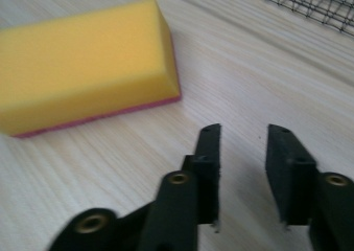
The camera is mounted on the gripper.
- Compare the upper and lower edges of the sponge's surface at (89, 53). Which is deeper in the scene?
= upper
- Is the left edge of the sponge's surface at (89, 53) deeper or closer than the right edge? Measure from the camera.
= deeper
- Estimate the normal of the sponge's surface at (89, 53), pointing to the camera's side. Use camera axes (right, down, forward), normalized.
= x=-0.26, y=-0.41, z=-0.88
